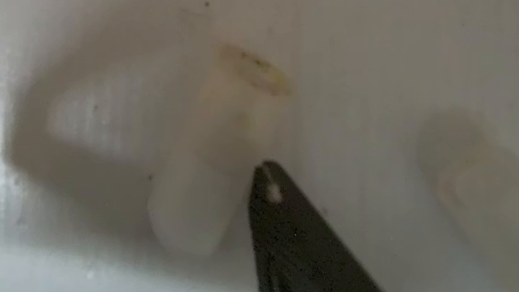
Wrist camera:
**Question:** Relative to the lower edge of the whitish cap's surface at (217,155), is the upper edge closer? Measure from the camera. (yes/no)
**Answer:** yes

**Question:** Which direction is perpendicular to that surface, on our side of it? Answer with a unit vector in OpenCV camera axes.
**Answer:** x=0.13, y=0.46, z=-0.88

